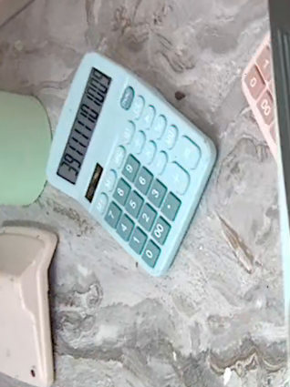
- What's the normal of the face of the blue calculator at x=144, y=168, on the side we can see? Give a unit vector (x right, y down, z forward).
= x=-0.74, y=0.05, z=-0.67
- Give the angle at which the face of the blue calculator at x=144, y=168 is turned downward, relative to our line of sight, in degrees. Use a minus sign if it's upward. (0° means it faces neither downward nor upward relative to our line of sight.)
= 2
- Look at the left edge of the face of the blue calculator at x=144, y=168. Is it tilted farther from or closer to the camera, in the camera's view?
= Farther from the camera.
